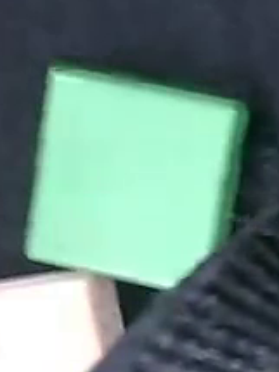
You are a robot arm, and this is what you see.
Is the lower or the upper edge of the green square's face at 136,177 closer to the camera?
upper
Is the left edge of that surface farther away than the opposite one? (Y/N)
Y
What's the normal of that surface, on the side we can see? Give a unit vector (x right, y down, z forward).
[-0.46, 0.23, -0.86]
